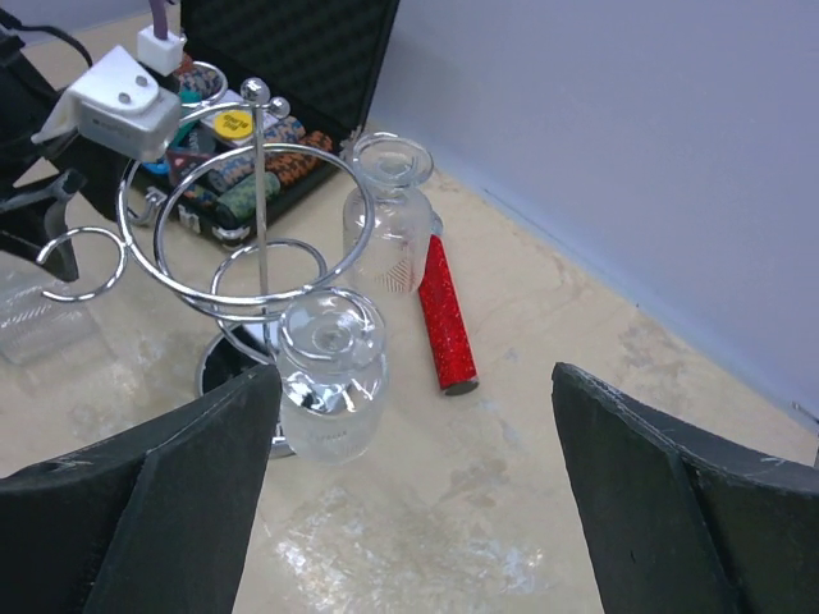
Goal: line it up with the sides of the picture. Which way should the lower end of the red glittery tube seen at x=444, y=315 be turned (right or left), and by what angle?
turn it left by 11 degrees
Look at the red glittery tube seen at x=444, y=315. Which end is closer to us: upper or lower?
lower
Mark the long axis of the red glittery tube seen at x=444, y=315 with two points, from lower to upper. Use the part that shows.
x=460, y=394 and x=428, y=236
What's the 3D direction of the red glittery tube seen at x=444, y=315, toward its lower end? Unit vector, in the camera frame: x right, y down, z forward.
x=0.14, y=0.85, z=-0.51
